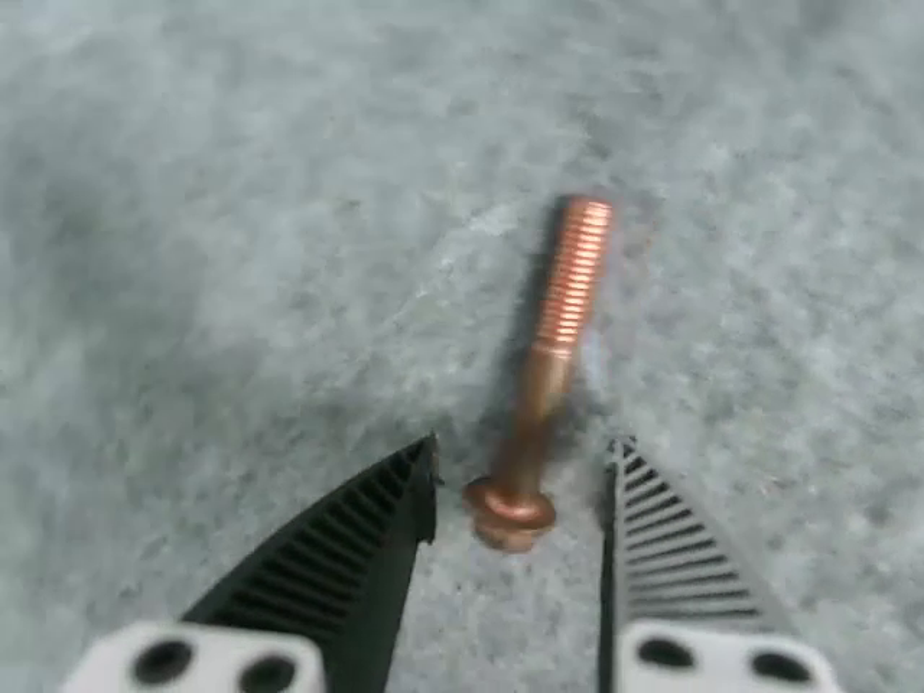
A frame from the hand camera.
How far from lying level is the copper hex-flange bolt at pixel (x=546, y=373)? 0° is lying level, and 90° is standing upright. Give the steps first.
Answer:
Ends: lower (x=496, y=548); upper (x=596, y=199)
Axis, upper to lower (right, down, forward): [-0.22, 0.92, 0.32]
Up: [-0.20, 0.38, -0.90]
Result: 6°
